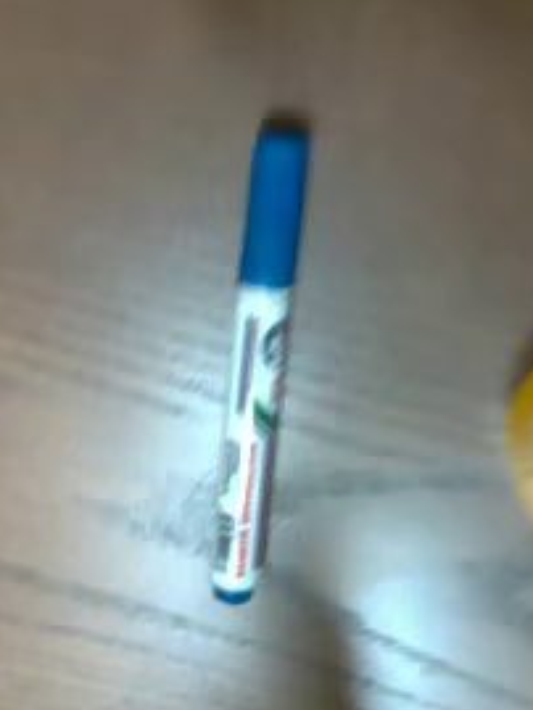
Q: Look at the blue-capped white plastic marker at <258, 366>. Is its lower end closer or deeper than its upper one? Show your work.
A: Ends: lower <232, 602>; upper <285, 123>
Axis, upper to lower (right, down, forward): x=-0.11, y=0.93, z=0.35
Result: Deeper.
